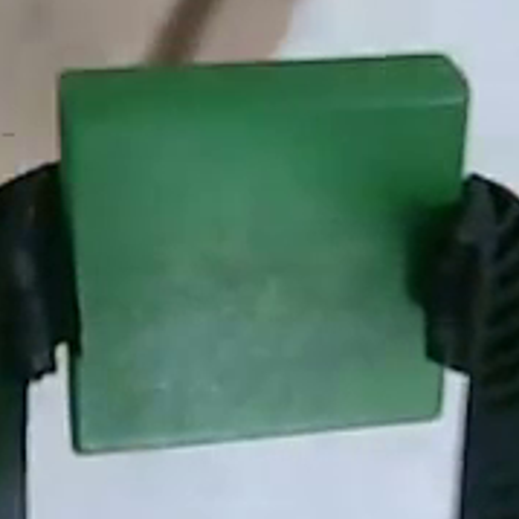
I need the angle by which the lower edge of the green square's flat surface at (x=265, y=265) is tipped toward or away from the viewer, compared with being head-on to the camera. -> 31 degrees away from the viewer
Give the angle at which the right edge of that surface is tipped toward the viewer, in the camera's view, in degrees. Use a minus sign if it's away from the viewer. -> -10
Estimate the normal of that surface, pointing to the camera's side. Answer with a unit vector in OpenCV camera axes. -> x=0.15, y=0.50, z=-0.85
